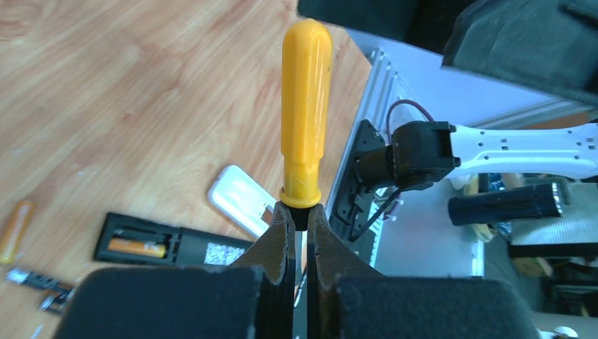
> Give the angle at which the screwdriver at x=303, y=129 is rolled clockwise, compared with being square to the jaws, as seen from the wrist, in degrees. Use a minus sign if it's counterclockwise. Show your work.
Ends: upper x=308, y=19; lower x=298, y=230
Axis, lower to upper (right, down, forward): [0.04, -0.89, -0.45]
Fingers: [0.01, -0.77, 0.64]
Result: 2
